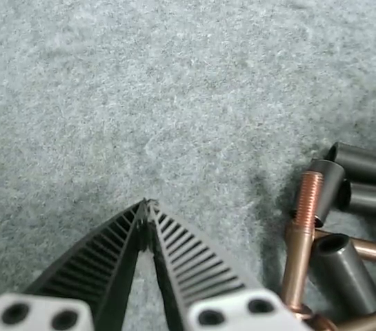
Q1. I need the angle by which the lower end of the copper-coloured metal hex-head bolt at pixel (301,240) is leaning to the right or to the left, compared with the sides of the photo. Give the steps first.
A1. Ends: lower (288,313); upper (312,171)
Result: 10 degrees to the left.

